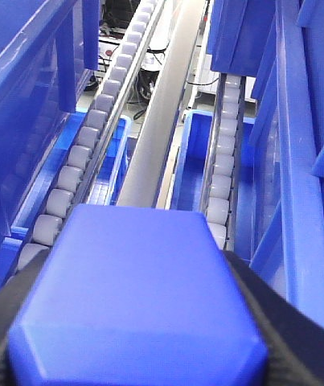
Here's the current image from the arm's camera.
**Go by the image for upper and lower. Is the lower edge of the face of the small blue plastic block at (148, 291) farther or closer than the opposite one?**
Closer

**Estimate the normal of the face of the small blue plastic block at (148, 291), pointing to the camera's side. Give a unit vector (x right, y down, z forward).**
(0.08, -0.93, -0.35)

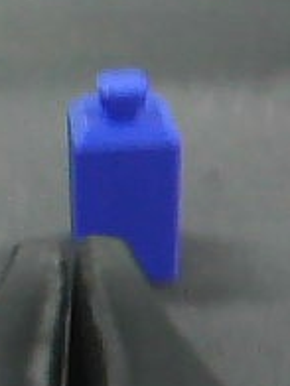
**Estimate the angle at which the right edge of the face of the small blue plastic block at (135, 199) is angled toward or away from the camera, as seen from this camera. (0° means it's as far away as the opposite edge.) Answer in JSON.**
{"direction": "away", "degrees": 7}

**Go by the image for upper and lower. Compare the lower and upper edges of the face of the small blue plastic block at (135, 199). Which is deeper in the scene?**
The lower edge

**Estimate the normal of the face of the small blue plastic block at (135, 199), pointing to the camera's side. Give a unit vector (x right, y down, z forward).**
(0.12, 0.51, -0.85)

